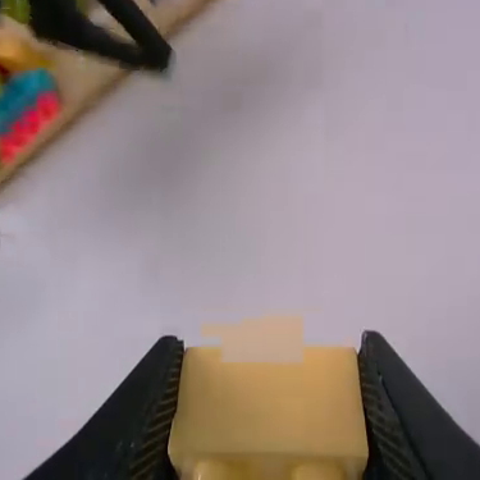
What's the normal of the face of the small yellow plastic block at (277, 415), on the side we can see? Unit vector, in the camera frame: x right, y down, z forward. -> (-0.14, -0.60, -0.78)
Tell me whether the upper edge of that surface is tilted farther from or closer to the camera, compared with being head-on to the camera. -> farther from the camera
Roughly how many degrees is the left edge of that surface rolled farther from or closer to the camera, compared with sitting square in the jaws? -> 5° farther from the camera
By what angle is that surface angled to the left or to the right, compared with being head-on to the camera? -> 5° to the left
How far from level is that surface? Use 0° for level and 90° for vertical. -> 27°
